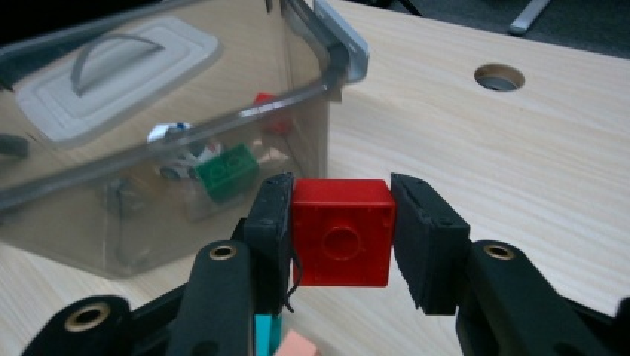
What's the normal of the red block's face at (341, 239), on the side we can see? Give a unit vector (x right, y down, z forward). [-0.04, 0.32, -0.95]
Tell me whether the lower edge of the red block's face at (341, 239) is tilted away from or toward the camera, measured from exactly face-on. Away from the camera.
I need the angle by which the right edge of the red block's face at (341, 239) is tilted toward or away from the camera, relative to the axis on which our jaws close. 2° toward the camera.
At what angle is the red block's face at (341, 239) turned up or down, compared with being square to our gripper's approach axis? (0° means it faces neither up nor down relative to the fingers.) 0°.
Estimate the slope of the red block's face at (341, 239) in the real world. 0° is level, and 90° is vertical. 55°.
